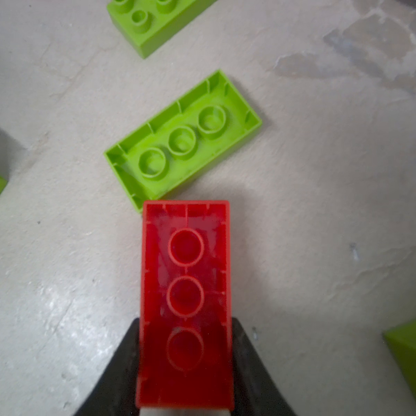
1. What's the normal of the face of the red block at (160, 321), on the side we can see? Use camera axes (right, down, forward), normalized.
(0.03, -0.20, -0.98)
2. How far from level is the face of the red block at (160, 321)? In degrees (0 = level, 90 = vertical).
3 degrees
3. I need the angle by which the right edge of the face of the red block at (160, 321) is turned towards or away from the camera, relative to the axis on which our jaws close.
towards by 5 degrees
